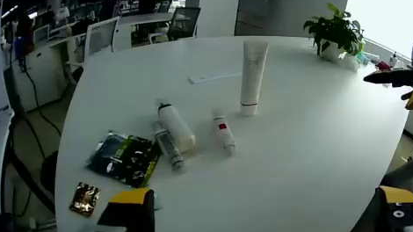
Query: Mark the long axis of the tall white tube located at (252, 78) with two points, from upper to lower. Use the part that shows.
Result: (256, 41) and (248, 115)
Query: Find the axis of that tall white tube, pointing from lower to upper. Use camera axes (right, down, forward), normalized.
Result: x=-0.03, y=-0.83, z=-0.55
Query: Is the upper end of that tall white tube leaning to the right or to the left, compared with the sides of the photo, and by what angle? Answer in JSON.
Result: {"direction": "right", "degrees": 7}
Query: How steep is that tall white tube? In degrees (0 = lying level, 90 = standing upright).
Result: 87 degrees
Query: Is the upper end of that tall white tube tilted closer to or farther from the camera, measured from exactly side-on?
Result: closer
